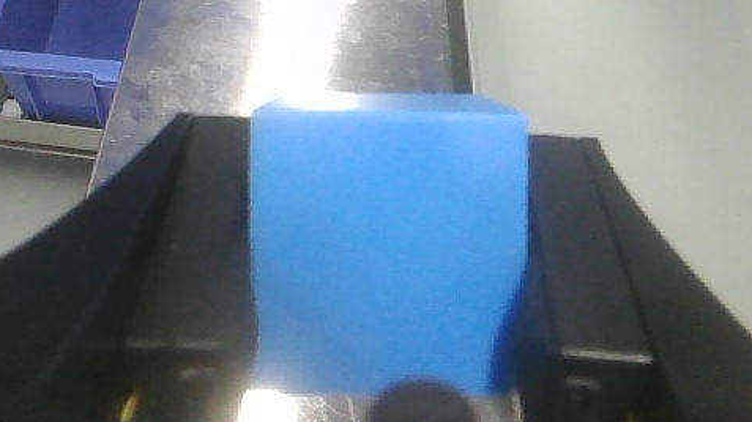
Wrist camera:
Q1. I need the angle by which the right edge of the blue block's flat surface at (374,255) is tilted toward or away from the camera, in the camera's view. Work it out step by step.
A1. Normal (right, down, forward): x=0.02, y=0.28, z=-0.96
Result: Away from the camera by 1°.

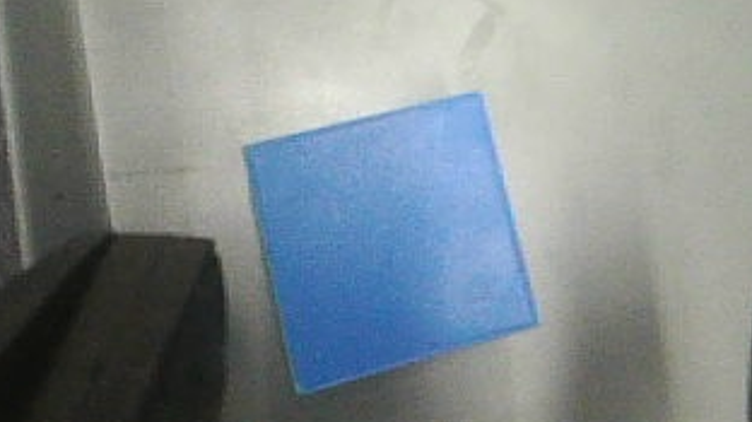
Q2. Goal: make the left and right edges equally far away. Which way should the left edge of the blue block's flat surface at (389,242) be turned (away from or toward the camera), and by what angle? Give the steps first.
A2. Normal (right, down, forward): x=0.04, y=-0.03, z=-1.00
Result: Turn it away from the camera by 3°.

